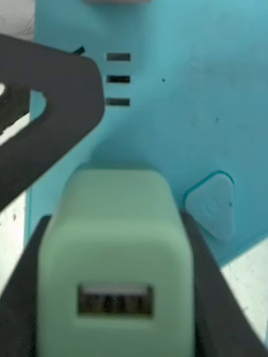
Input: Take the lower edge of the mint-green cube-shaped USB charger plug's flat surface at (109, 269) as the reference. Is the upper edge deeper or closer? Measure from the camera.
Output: closer
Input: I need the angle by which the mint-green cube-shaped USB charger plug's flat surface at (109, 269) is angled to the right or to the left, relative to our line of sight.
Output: left by 4°
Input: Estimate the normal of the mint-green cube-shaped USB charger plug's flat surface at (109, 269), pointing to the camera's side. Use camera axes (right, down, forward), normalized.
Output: [-0.01, 0.20, -0.98]
